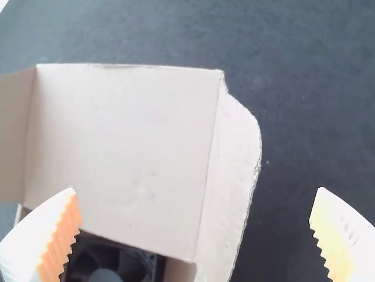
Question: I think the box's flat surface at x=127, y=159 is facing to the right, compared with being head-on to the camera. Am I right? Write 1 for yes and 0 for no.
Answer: 0

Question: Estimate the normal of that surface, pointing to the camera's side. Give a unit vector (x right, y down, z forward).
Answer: x=-0.28, y=-0.03, z=-0.96

